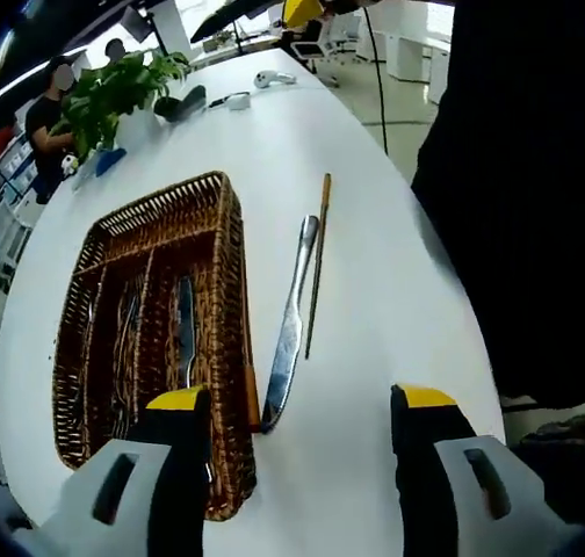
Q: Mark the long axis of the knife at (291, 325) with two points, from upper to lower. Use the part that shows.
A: (310, 214) and (270, 434)
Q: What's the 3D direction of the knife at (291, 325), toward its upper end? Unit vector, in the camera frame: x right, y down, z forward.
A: [0.17, -0.88, 0.44]
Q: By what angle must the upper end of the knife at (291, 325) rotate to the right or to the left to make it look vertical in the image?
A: Turn it 10° left
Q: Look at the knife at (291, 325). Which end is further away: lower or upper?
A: Upper
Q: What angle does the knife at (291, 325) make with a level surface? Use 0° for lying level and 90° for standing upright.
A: 0°
